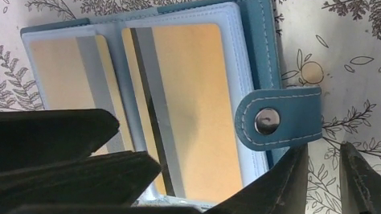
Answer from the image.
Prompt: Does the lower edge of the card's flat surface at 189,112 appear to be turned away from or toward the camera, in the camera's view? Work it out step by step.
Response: Normal (right, down, forward): (-0.62, 0.29, -0.73)
Result: Away from the camera

